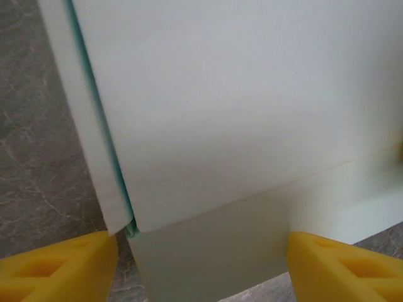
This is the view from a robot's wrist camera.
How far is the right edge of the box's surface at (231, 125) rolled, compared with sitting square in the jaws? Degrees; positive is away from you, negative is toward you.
16
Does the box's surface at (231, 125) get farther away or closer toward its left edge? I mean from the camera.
closer
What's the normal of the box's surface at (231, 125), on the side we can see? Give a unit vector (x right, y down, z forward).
[0.27, 0.06, -0.96]
